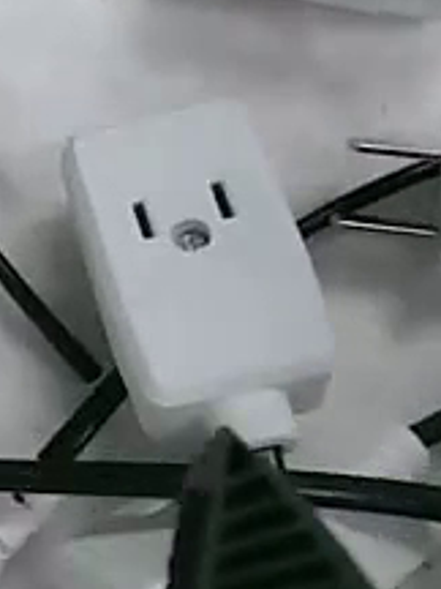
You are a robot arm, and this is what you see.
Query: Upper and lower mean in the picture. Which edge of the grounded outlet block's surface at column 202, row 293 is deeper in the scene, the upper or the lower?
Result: Upper.
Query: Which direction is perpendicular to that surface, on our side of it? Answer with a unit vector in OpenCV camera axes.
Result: x=0.14, y=-0.28, z=-0.95
